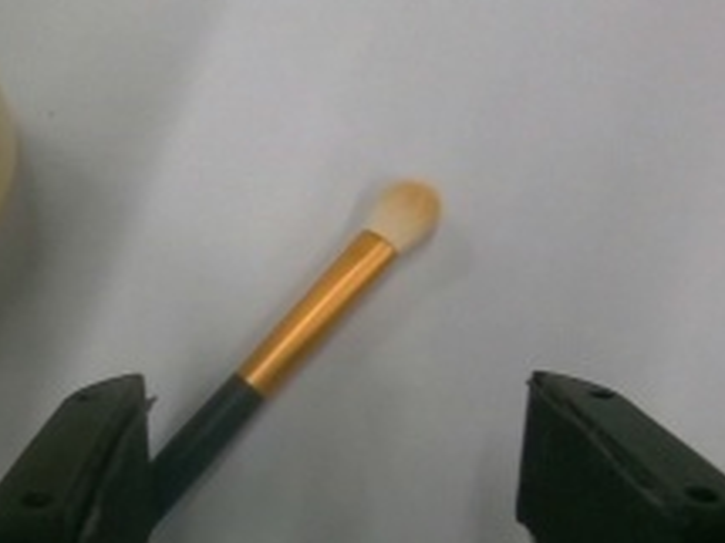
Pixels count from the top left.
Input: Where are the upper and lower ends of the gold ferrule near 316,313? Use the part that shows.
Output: 383,239 and 251,385
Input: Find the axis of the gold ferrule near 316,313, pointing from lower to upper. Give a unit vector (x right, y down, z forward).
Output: [0.64, -0.71, 0.30]
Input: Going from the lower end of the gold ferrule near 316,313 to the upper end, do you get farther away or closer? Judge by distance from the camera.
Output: Farther away
